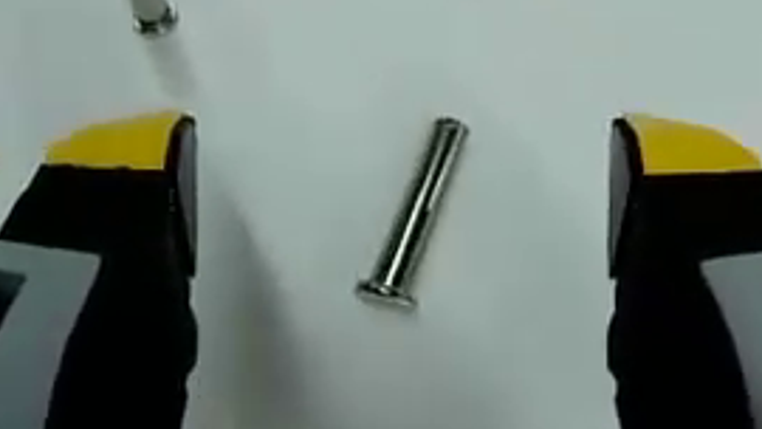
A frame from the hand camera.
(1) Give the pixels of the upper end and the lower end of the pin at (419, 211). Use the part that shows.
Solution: (454, 118) and (381, 303)
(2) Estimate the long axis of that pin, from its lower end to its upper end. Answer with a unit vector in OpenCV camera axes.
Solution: x=0.36, y=-0.90, z=0.25
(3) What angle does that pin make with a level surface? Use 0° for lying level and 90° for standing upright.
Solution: 0°
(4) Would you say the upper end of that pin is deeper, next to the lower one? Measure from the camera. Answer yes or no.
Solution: yes
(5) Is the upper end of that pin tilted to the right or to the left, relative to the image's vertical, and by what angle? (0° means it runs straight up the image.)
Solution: right by 22°
